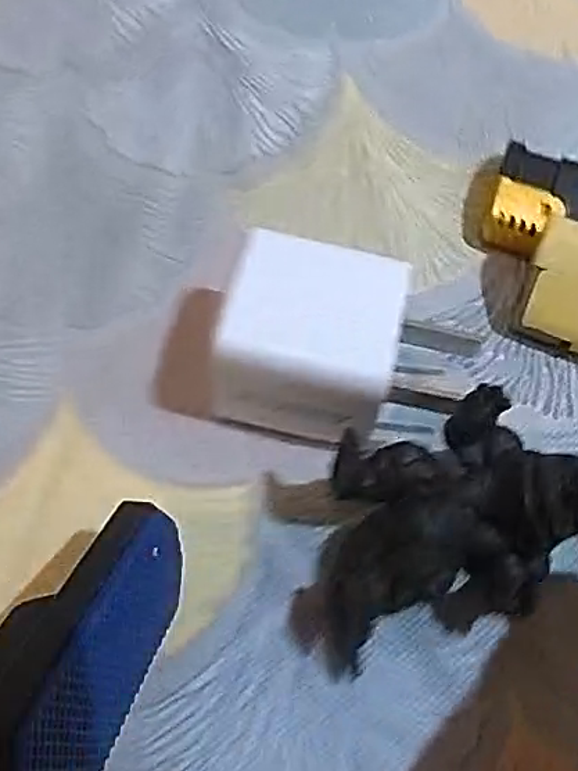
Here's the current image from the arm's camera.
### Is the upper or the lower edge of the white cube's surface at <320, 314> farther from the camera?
the upper edge

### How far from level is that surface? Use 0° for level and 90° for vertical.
0 deg

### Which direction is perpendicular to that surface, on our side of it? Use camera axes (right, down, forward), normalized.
[0.06, -0.47, -0.88]

